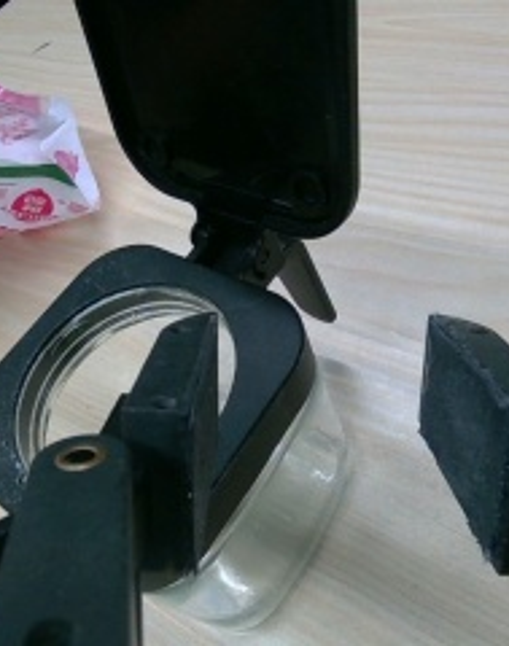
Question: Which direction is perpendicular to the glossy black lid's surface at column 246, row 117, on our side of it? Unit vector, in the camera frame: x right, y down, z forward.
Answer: (-0.64, 0.60, -0.49)

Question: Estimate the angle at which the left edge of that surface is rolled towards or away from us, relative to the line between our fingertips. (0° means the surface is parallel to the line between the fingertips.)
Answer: 38 deg away from us

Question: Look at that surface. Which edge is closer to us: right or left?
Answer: The right edge

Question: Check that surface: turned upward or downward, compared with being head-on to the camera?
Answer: Downward

